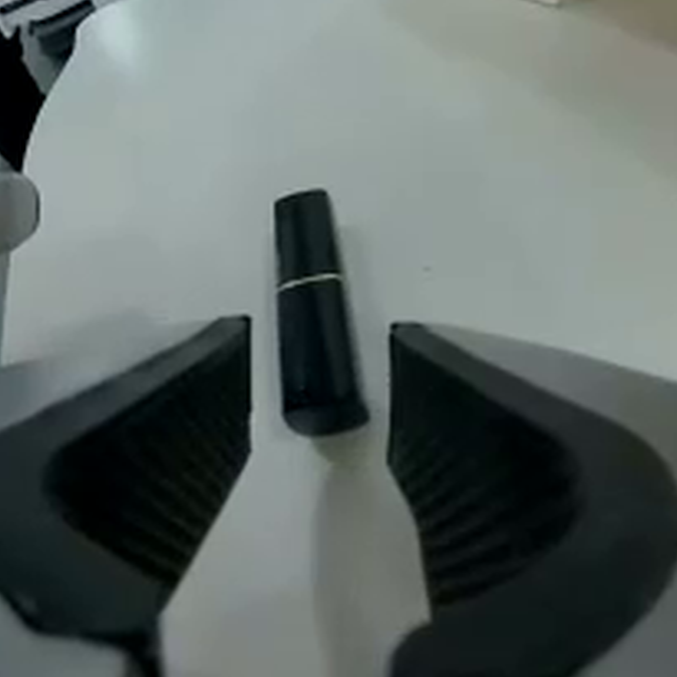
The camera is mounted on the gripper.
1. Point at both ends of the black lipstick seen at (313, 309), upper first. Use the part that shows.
(301, 191) and (327, 434)
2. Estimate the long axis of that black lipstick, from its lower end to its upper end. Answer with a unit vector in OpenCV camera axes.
x=-0.13, y=-0.88, z=0.46
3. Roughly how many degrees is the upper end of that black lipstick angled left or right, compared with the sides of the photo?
Left by 6 degrees
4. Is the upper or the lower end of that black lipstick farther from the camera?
Upper
